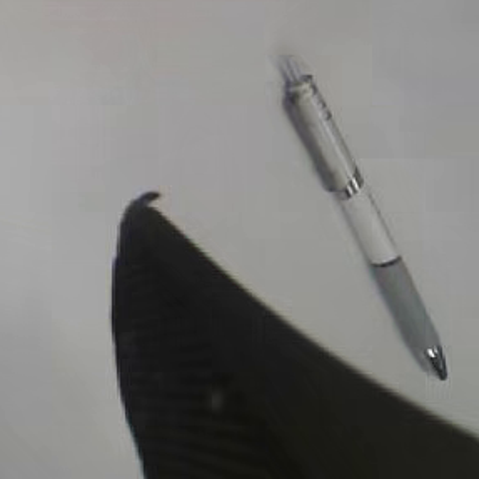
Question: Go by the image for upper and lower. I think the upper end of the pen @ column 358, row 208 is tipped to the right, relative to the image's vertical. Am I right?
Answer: Nope.

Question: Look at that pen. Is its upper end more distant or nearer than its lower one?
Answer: Nearer.

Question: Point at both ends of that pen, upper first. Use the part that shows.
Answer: column 283, row 58 and column 442, row 380

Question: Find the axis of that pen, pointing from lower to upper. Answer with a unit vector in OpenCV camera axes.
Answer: x=-0.39, y=-0.86, z=-0.34

